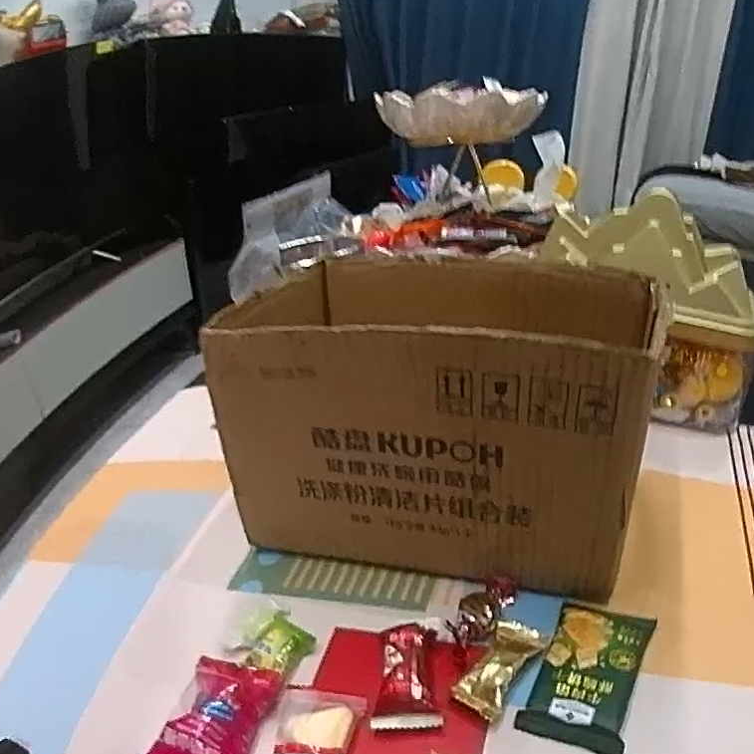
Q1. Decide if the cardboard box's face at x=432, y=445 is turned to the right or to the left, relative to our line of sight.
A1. to the left

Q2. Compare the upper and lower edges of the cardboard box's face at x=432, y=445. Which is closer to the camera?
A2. the upper edge

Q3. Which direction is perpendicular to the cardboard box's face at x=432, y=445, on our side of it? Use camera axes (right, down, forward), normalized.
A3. x=-0.40, y=0.42, z=-0.81

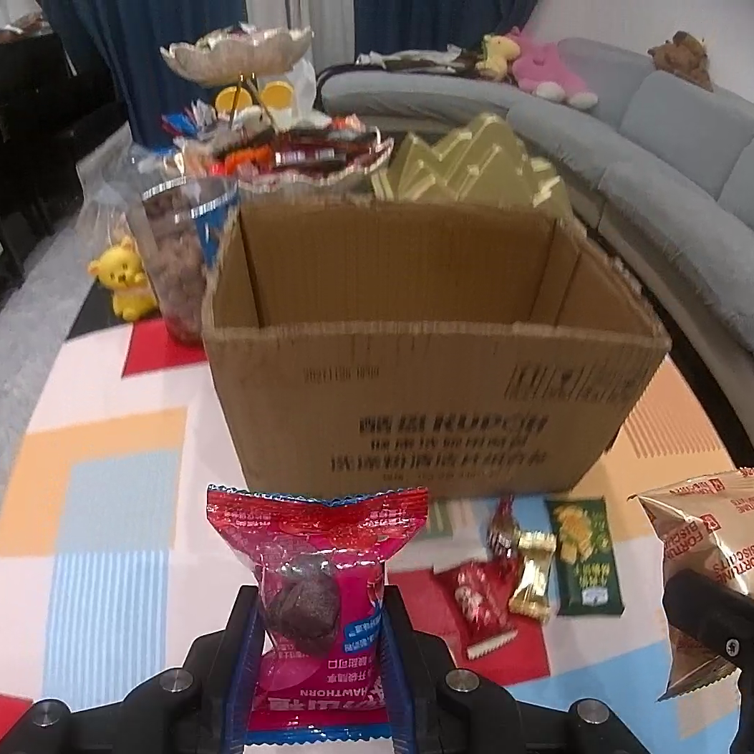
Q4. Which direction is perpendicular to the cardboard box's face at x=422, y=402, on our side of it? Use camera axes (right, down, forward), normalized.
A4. x=0.10, y=0.71, z=-0.70

